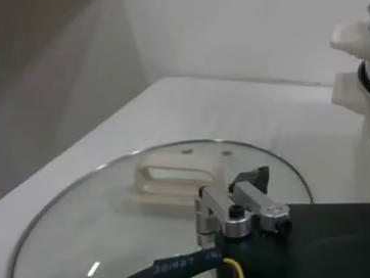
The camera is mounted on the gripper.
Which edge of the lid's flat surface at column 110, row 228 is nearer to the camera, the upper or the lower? The lower edge
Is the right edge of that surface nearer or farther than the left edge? Nearer
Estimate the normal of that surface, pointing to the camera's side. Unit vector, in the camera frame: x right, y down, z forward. x=-0.12, y=-0.84, z=-0.52
